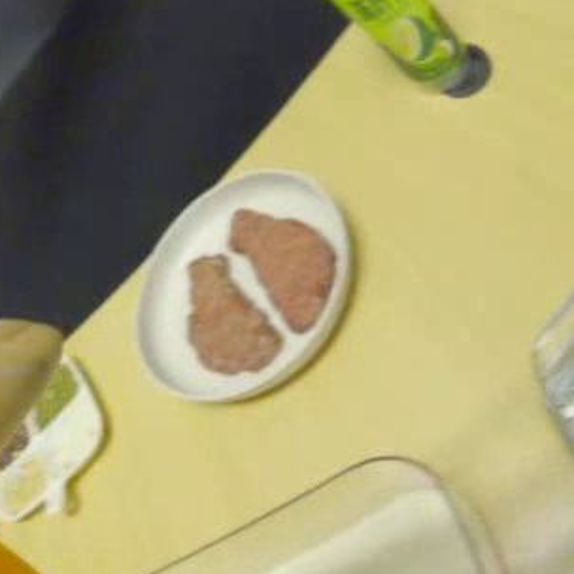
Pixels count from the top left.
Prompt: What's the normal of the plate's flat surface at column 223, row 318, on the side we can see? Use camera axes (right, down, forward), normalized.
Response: x=-0.54, y=-0.36, z=-0.76

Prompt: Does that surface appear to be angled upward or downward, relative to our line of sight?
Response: upward

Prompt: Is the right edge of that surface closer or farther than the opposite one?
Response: closer

